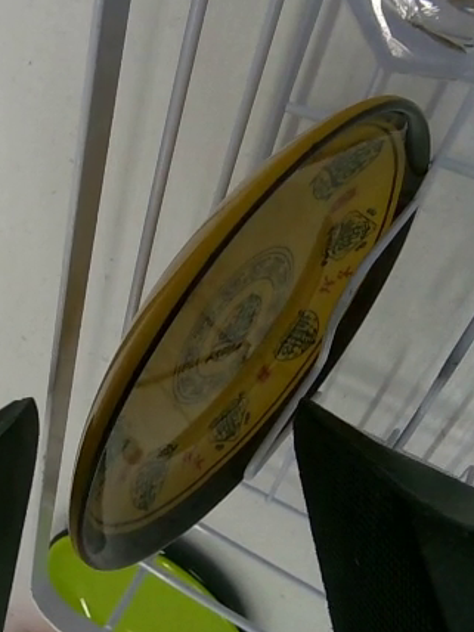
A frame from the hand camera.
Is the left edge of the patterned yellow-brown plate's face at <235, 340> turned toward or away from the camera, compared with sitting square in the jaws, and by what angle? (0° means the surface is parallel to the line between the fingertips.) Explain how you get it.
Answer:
Normal (right, down, forward): x=0.77, y=0.52, z=-0.37
Line between the fingertips: x=0.99, y=0.00, z=0.11
Result: Toward by 46 deg
